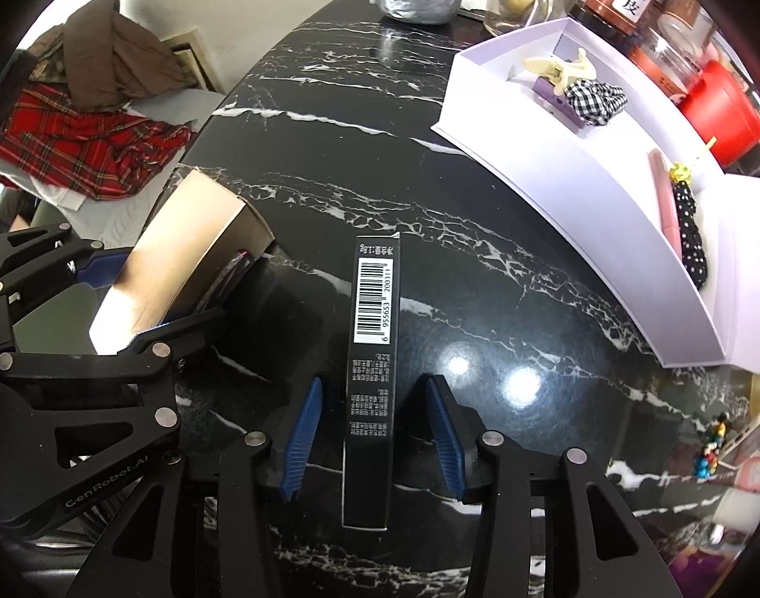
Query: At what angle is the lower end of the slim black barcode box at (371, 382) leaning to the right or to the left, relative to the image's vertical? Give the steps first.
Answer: Ends: lower (365, 529); upper (377, 232)
Result: 2 deg to the left
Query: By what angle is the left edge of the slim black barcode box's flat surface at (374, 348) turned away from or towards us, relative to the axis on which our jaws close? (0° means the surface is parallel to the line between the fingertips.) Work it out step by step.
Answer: Normal (right, down, forward): (0.00, -0.20, -0.98)
Line between the fingertips: (1.00, 0.00, 0.02)
Result: 2 deg away from us
